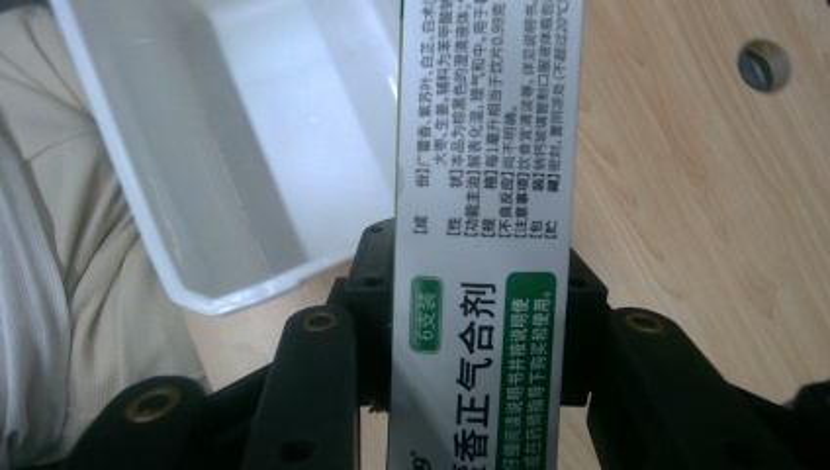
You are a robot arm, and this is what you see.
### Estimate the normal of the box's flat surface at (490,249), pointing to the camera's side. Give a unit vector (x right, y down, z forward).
x=-0.03, y=0.08, z=-1.00

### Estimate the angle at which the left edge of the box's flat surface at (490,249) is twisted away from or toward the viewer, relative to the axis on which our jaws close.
Away by 2°

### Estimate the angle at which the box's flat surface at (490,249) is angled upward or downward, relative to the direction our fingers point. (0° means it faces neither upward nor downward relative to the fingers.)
Up by 14°

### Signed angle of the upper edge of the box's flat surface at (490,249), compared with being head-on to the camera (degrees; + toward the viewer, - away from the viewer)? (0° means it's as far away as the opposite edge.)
6

